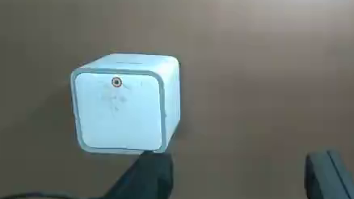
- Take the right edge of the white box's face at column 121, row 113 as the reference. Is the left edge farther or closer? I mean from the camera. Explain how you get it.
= Normal (right, down, forward): x=-0.24, y=0.38, z=-0.89
Result: farther
